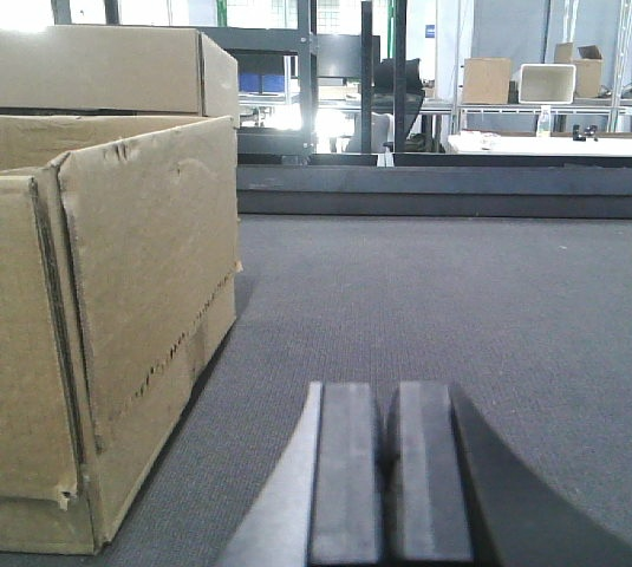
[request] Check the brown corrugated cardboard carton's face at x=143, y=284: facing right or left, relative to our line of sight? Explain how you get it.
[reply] Normal (right, down, forward): (1.00, 0.04, -0.08)
Result: right
